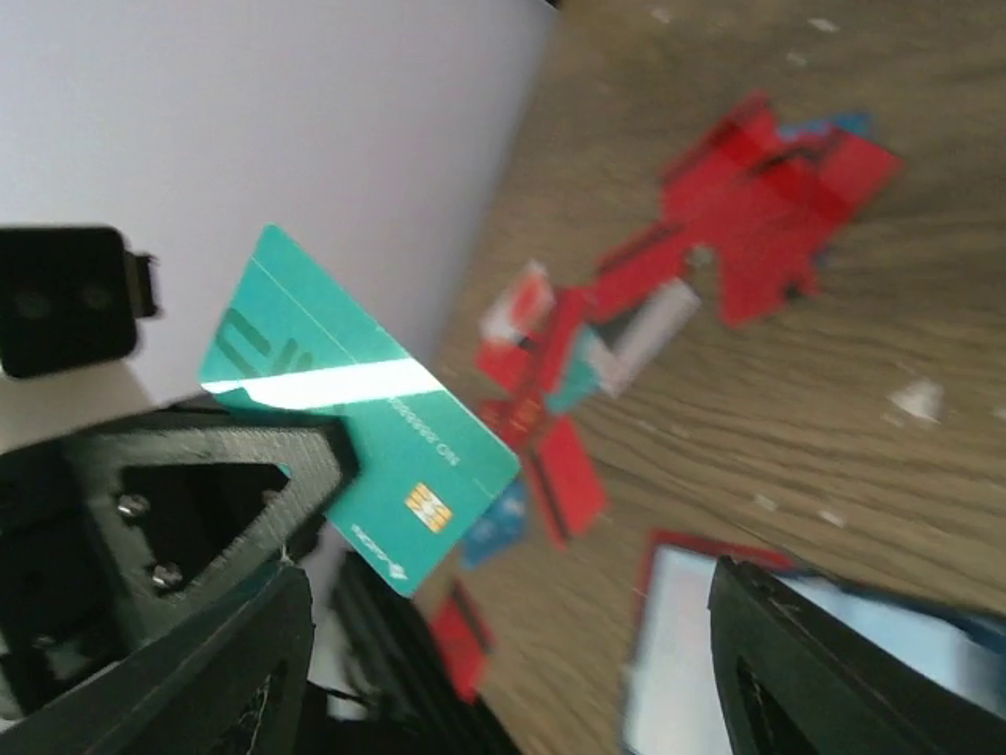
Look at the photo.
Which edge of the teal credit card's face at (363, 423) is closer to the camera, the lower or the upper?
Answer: the upper edge
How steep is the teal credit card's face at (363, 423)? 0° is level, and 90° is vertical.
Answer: 47°
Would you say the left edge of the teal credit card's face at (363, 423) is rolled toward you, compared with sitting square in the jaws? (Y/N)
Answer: N
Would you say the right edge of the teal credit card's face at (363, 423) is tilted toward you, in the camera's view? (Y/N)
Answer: Y
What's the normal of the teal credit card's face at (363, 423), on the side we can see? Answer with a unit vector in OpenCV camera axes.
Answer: (-0.37, 0.20, -0.91)
